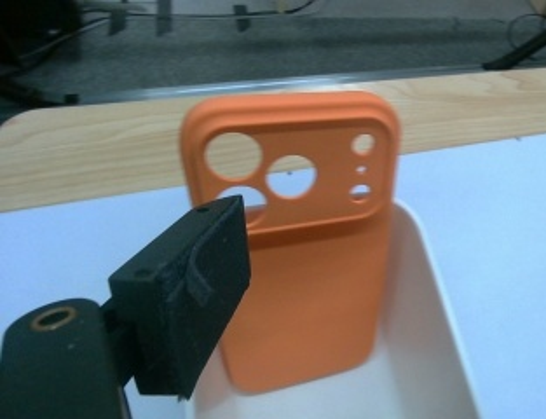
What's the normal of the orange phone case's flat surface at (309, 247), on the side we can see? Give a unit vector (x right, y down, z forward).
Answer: [0.03, 0.54, -0.84]
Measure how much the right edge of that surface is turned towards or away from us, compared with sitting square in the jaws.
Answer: 14° away from us
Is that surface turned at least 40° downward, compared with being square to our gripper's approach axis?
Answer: no
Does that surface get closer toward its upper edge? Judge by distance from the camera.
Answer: yes
